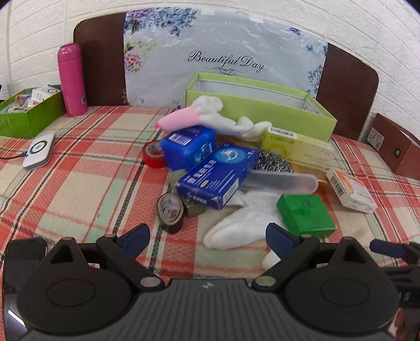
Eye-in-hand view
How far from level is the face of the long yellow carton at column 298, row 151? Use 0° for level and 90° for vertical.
88°
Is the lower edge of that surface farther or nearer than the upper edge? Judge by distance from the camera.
farther
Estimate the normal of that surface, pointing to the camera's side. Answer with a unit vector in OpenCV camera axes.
(-0.13, 0.61, -0.78)
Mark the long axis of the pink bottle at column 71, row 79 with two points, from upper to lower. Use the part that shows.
column 69, row 43 and column 77, row 115
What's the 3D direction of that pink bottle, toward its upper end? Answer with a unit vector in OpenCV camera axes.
(0.13, -0.76, -0.64)
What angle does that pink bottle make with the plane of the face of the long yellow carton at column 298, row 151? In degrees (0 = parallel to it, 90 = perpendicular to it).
1°
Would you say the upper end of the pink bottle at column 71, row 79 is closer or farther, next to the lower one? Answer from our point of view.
closer
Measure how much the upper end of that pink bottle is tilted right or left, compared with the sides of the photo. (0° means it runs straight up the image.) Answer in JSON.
{"direction": "left", "degrees": 7}
